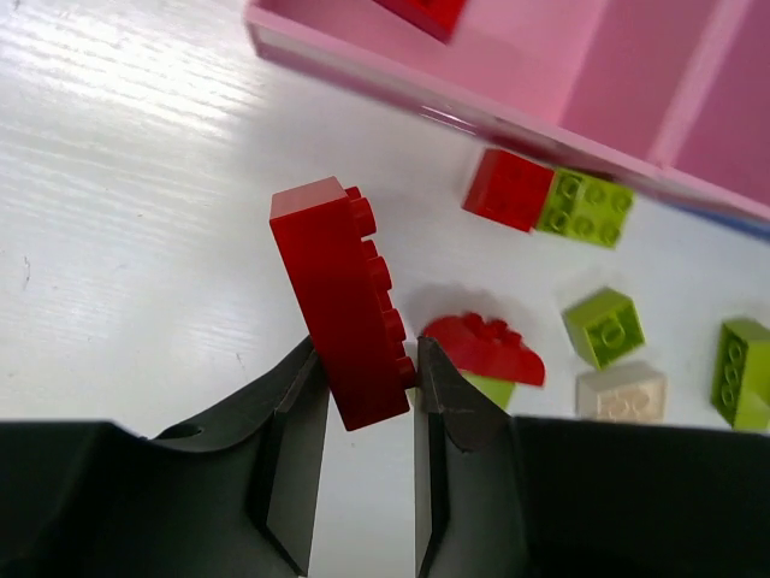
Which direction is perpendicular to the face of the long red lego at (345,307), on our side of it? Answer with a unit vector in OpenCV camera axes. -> x=0.08, y=0.45, z=-0.89
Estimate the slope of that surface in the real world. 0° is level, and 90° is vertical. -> 11 degrees
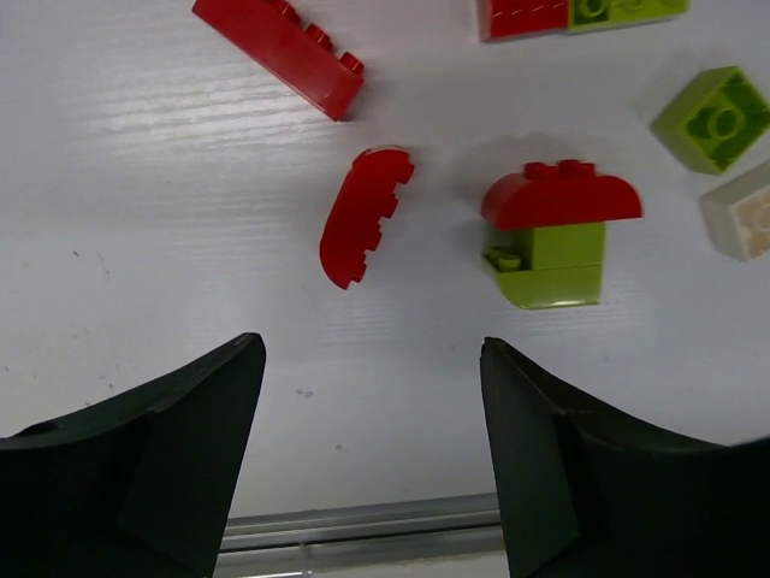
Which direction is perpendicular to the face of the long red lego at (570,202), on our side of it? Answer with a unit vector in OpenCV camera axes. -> x=0.03, y=0.30, z=-0.95
